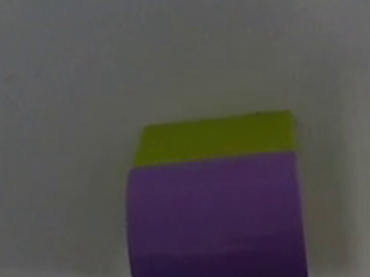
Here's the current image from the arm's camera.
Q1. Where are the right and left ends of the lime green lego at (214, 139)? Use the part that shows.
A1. (295, 129) and (132, 149)

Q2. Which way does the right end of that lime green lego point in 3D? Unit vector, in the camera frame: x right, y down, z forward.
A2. x=0.99, y=-0.13, z=-0.08

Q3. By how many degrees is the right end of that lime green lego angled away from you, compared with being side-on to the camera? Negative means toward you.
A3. -2

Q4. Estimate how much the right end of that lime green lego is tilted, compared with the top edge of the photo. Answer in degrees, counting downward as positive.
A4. -7

